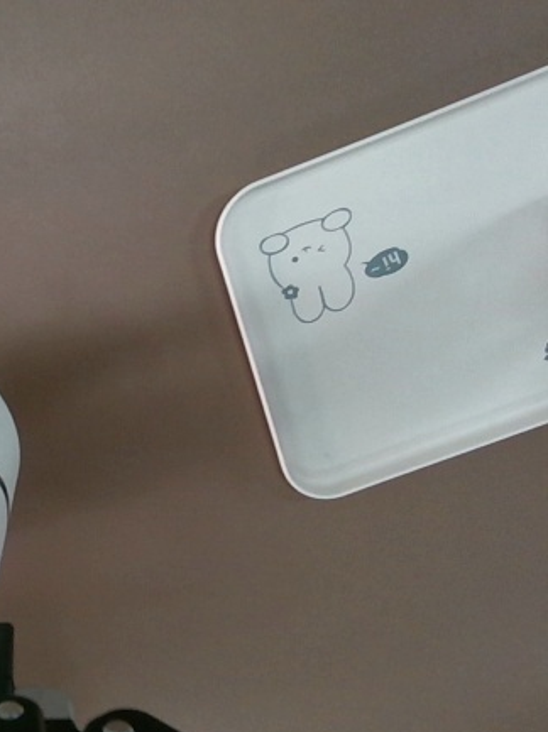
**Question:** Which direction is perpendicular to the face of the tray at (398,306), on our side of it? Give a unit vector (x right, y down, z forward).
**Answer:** (0.38, 0.18, -0.91)

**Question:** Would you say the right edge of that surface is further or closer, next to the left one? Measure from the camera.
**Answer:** Further.

